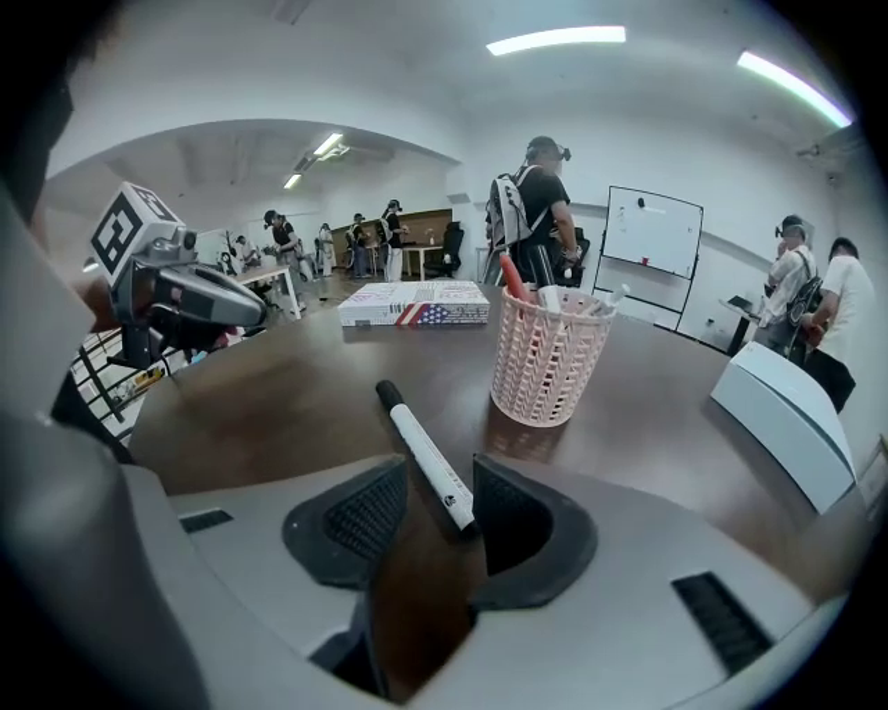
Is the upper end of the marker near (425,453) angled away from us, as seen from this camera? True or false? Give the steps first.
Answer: Ends: upper (381,380); lower (477,527)
Axis, lower to upper (right, down, forward): (-0.53, -0.44, 0.73)
Result: true
